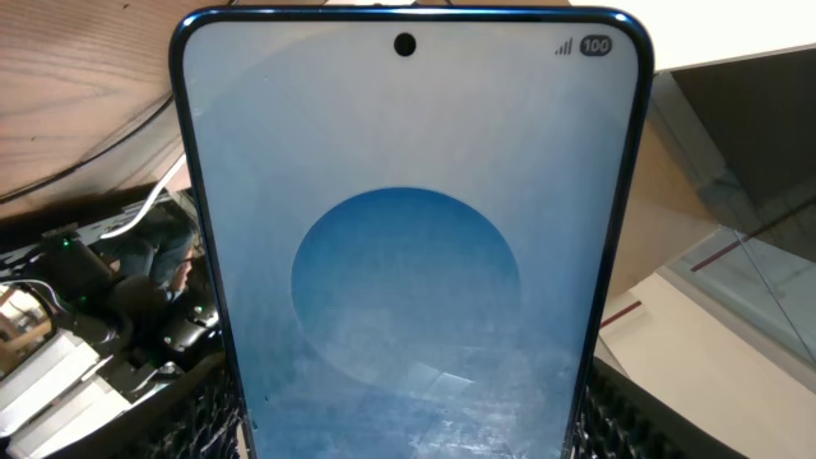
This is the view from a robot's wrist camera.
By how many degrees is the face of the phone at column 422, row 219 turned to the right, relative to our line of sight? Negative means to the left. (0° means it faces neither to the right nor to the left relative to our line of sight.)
0
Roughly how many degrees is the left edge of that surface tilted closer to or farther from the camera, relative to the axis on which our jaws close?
Farther by 2 degrees
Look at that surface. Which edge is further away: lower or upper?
Lower
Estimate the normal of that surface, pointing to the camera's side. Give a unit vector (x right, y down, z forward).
[-0.04, 0.35, -0.93]
